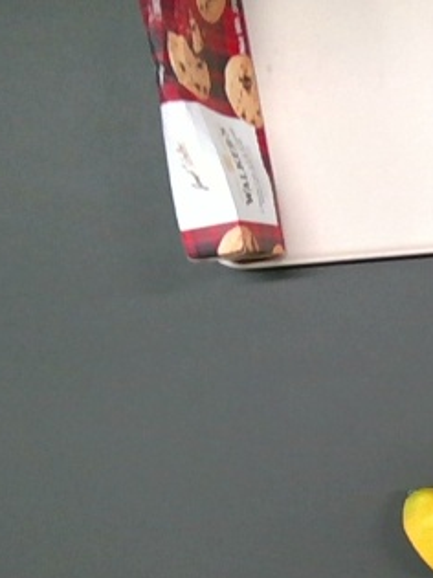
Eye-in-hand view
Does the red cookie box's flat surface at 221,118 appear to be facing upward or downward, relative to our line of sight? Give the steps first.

Normal (right, down, forward): [0.70, -0.19, -0.69]
Result: up

